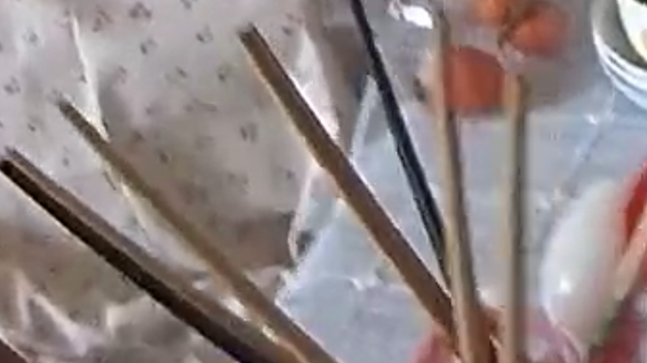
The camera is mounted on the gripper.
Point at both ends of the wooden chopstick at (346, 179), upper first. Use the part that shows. (243, 28) and (454, 326)
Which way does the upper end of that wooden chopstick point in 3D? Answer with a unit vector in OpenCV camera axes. [-0.59, -0.81, 0.01]
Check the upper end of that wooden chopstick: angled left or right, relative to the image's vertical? left
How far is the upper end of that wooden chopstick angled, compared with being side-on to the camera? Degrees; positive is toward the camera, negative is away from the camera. 0
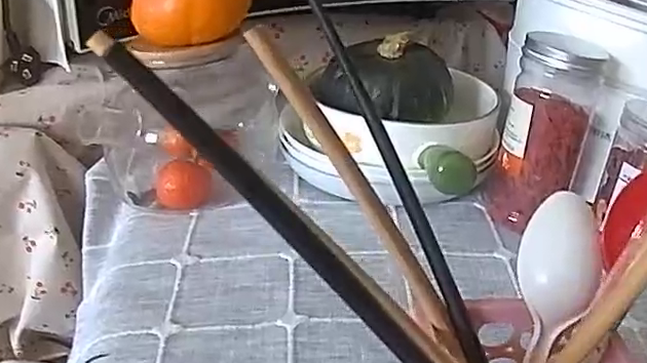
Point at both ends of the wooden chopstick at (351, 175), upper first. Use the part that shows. (249, 27) and (448, 329)
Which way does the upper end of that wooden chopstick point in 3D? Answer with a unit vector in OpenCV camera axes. [-0.54, -0.82, -0.21]
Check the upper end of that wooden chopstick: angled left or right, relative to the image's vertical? left
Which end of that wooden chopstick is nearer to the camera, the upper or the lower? the upper end
